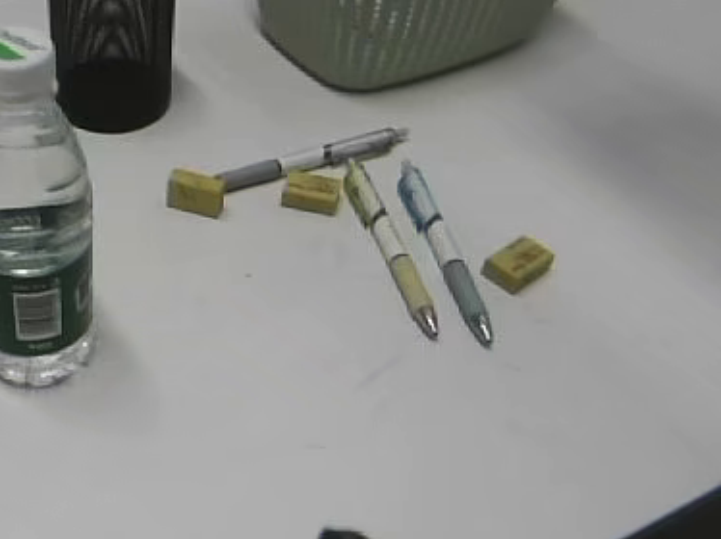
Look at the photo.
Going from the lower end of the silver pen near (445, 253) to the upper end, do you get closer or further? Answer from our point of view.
Further
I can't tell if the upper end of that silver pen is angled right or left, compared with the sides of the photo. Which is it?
Left
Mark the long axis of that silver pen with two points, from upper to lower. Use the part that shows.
(400, 163) and (492, 344)
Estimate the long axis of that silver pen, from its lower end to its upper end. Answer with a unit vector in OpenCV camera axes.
x=-0.28, y=-0.68, z=0.68
